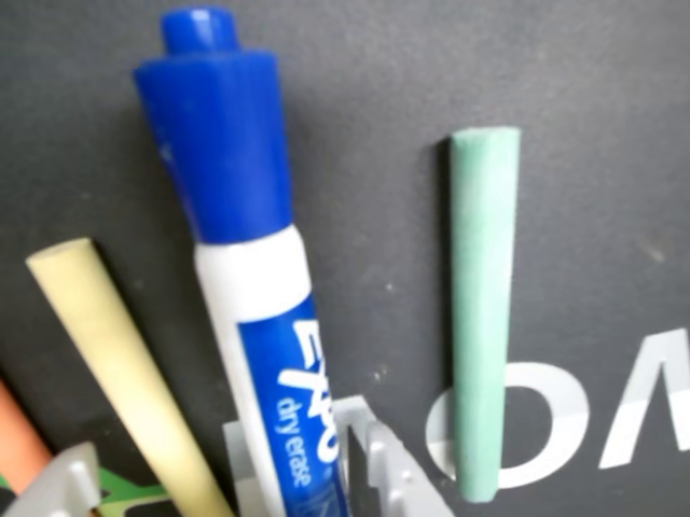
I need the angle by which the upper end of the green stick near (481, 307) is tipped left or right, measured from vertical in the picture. 1 deg right
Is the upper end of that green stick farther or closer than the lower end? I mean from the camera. closer
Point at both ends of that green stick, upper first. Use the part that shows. (483, 128) and (480, 503)
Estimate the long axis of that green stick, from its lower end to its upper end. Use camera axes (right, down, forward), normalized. x=-0.14, y=-0.91, z=-0.39
